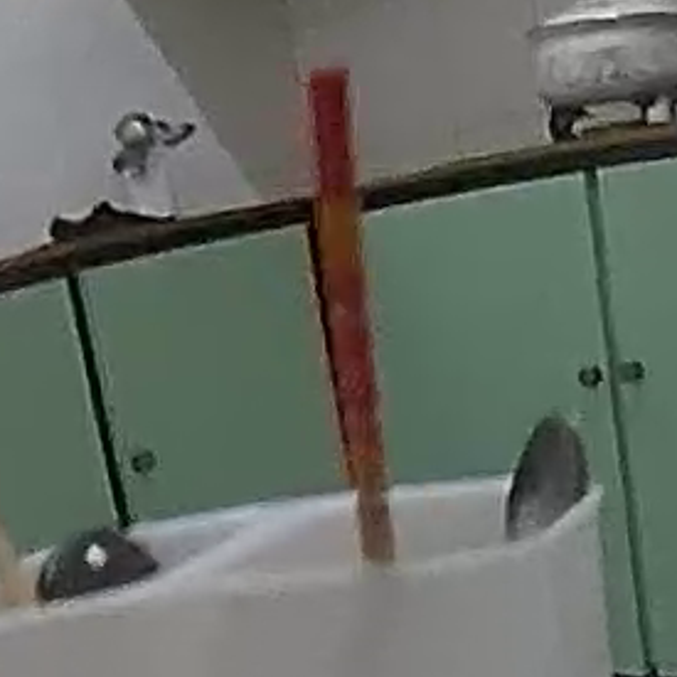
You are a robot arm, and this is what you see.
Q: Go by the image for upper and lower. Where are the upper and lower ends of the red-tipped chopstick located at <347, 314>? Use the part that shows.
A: <325, 66> and <375, 564>
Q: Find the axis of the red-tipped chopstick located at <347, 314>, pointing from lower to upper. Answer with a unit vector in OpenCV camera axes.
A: x=-0.11, y=-0.87, z=-0.47
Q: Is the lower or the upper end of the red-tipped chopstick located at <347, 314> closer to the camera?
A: the upper end
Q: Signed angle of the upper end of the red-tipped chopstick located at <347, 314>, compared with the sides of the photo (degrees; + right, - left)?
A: -6
